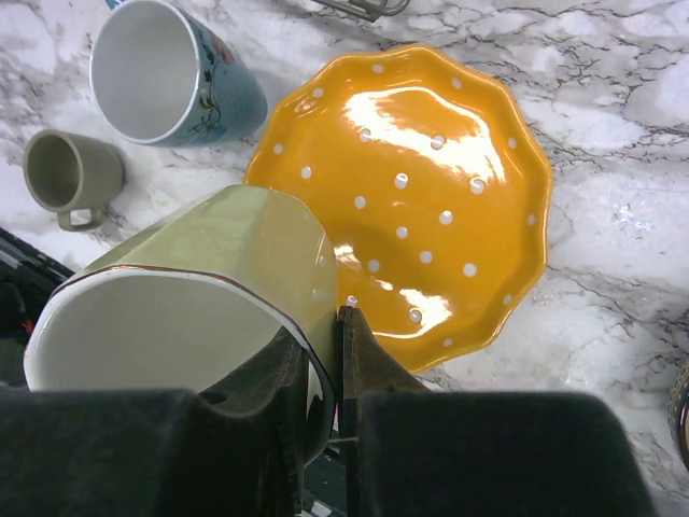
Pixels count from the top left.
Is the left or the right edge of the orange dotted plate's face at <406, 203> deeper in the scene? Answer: The left edge
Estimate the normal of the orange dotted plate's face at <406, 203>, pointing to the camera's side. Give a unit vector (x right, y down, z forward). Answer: [-0.33, 0.15, -0.93]
